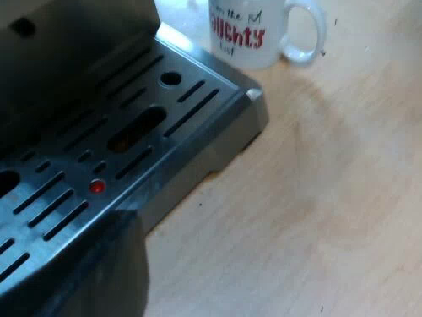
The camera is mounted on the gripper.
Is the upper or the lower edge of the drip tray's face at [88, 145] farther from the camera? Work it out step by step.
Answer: Normal (right, down, forward): x=-0.01, y=-0.58, z=-0.82
Result: The upper edge
